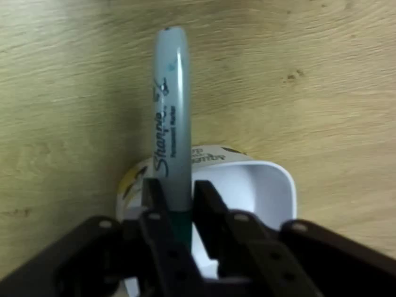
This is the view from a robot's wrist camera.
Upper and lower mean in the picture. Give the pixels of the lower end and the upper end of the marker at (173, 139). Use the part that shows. (179, 245) and (166, 27)
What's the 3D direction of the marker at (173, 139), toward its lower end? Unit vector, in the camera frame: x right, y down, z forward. x=0.06, y=1.00, z=-0.03
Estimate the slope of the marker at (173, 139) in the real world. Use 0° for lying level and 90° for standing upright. 23 degrees
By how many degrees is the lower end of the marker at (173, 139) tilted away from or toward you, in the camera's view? toward me by 4 degrees
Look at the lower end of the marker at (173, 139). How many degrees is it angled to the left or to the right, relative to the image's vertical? to the right by 3 degrees
